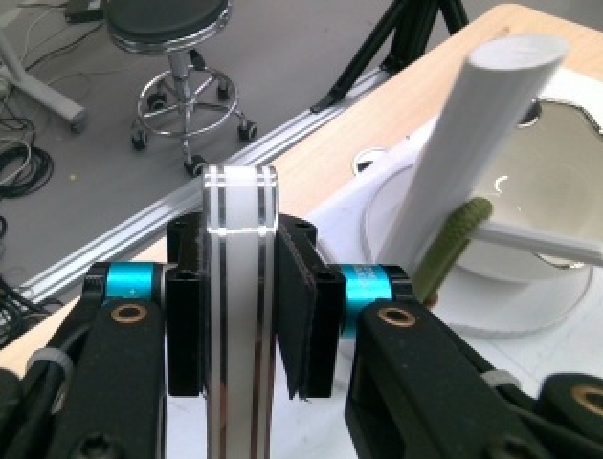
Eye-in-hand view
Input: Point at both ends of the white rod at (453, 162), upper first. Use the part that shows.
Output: (530, 31) and (391, 268)
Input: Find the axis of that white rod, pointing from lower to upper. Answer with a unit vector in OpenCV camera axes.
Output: (0.10, -0.56, -0.82)
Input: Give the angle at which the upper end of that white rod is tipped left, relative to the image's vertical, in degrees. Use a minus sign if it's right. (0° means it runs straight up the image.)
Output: -30
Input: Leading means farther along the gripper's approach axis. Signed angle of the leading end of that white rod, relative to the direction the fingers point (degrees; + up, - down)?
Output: -52
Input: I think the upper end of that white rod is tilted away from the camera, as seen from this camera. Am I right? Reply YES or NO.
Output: NO
